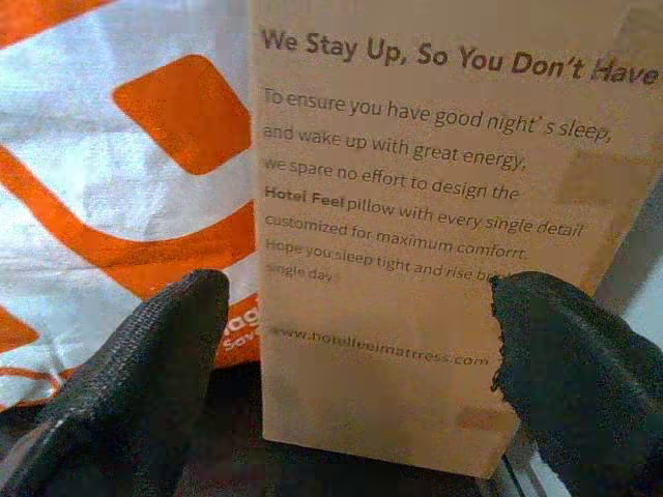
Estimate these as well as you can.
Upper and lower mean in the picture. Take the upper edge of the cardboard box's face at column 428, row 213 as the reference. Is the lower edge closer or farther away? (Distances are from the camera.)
Farther away
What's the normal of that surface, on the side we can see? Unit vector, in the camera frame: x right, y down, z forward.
(-0.14, 0.55, -0.83)
